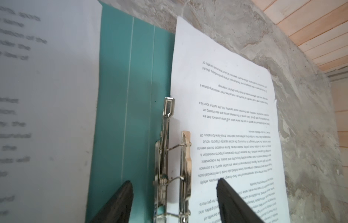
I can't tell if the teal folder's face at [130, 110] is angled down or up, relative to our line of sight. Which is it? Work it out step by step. Normal (right, down, forward): [0.47, -0.14, -0.87]
Result: Up
